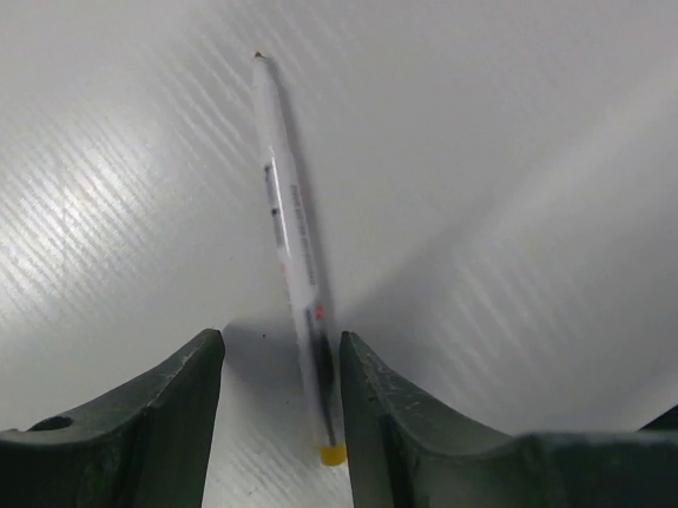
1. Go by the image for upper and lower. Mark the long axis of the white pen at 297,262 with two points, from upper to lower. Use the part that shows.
257,52 and 336,465
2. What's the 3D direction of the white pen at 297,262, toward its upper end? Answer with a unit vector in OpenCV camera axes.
[-0.18, -0.98, -0.06]
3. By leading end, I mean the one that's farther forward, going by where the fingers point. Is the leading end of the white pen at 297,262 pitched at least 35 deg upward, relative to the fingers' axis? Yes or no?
Yes.
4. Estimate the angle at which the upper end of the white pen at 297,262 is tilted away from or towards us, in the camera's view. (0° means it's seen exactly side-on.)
Towards us by 4 deg.
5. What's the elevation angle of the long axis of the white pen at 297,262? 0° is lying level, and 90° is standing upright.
2 deg.
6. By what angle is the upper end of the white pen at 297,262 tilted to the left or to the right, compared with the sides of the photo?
To the left by 11 deg.
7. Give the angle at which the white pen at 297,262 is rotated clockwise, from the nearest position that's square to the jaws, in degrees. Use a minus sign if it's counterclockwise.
-14
